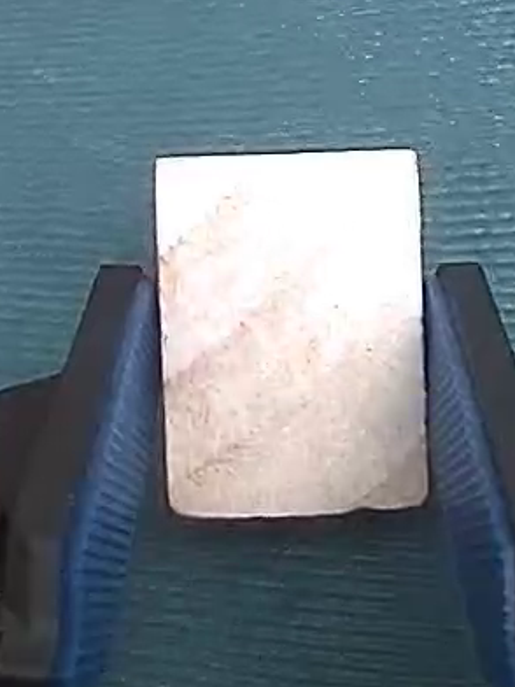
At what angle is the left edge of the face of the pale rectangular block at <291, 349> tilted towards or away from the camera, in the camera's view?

away from the camera by 1°

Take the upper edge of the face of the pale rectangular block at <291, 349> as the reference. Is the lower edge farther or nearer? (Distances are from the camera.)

farther

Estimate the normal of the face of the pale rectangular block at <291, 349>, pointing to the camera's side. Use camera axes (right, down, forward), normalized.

x=-0.05, y=0.21, z=-0.98

